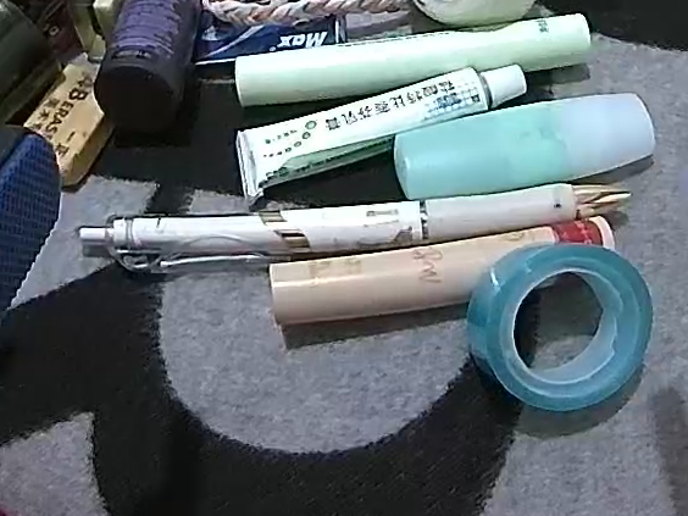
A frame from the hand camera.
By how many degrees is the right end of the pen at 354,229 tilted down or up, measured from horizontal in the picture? 5 degrees up.
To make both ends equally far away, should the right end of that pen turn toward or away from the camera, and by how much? Turn it 5 degrees away from the camera.
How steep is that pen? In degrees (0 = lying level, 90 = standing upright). 1 degree.
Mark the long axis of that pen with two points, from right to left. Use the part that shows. 625,191 and 80,240
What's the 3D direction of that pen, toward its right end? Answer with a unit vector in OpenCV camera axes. (0.99, -0.09, -0.10)
